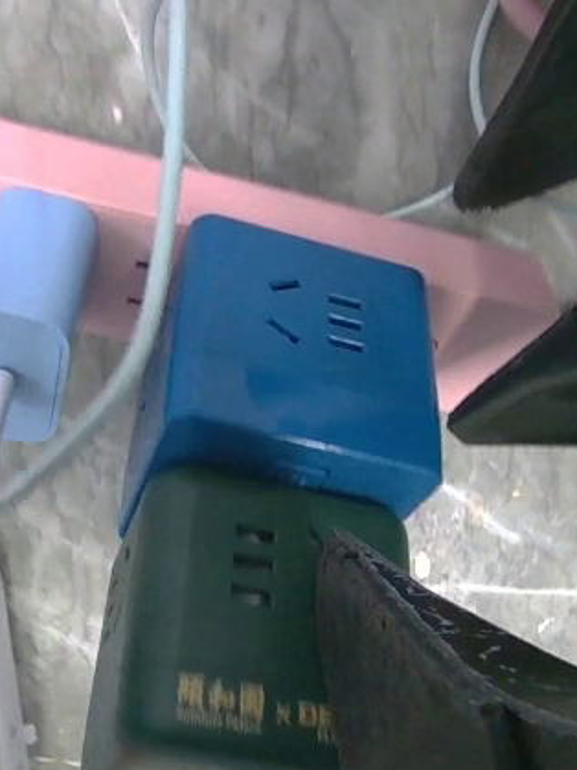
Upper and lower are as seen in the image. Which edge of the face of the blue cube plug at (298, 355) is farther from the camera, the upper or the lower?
upper
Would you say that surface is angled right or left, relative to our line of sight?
right
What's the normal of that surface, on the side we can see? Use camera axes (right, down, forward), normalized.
(0.34, -0.57, -0.75)
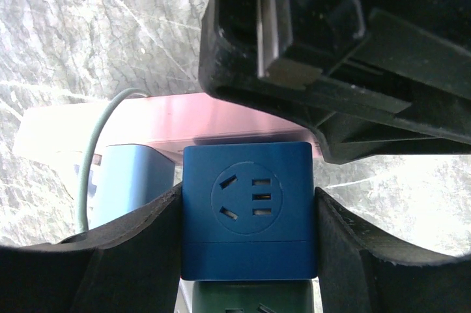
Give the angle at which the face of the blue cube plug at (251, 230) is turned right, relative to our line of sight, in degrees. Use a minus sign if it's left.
-6
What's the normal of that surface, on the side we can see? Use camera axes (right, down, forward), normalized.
(-0.16, -0.16, -0.97)
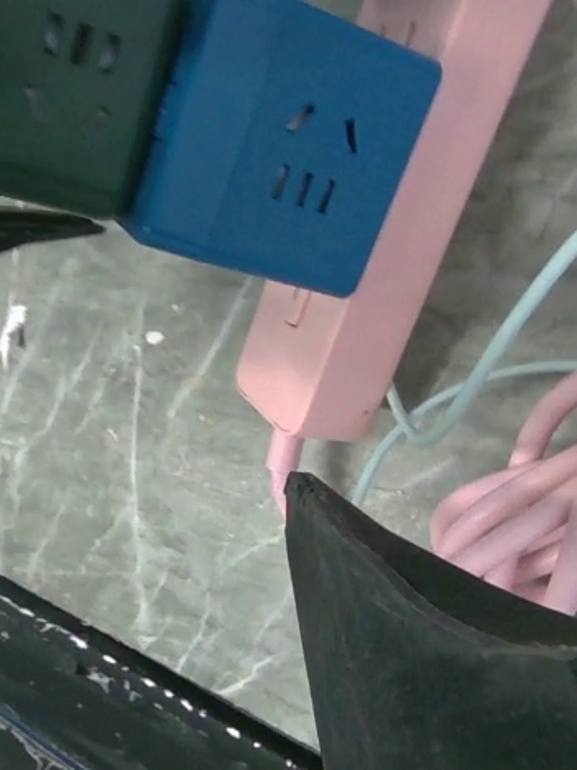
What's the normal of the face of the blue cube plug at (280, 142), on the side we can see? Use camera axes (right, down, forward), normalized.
(0.48, 0.44, -0.76)
